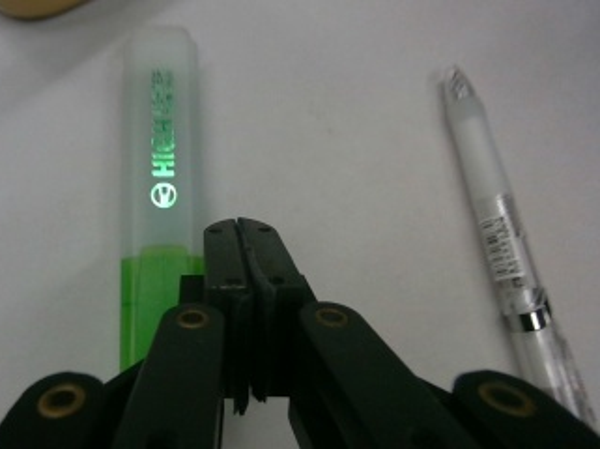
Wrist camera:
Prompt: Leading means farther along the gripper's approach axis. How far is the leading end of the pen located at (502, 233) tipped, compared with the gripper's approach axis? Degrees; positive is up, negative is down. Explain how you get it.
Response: Ends: upper (449, 70); lower (566, 424)
Axis, lower to upper (right, down, forward): x=-0.14, y=-0.94, z=0.30
Fingers: x=-0.22, y=-0.30, z=0.93
Result: 53

